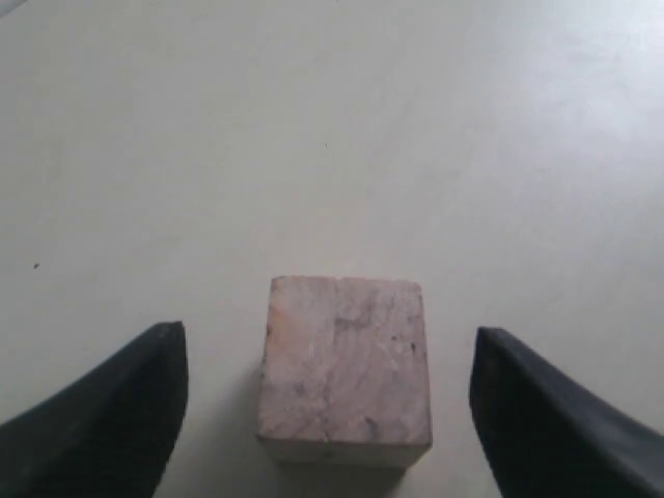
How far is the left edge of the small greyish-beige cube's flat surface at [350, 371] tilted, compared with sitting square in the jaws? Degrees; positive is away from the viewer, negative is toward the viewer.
-1

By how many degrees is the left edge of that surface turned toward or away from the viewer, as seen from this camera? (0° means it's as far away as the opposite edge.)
Toward the viewer by 3 degrees.

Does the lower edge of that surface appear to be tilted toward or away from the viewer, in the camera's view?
Toward the viewer.

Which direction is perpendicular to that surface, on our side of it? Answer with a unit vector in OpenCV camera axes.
x=0.01, y=-0.50, z=-0.87

